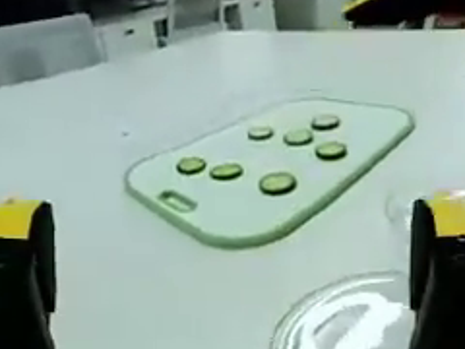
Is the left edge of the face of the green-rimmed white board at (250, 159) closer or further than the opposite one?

further

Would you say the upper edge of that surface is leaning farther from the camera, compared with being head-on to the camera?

yes

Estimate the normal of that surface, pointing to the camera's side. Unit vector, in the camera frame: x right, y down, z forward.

x=-0.14, y=-0.88, z=-0.46

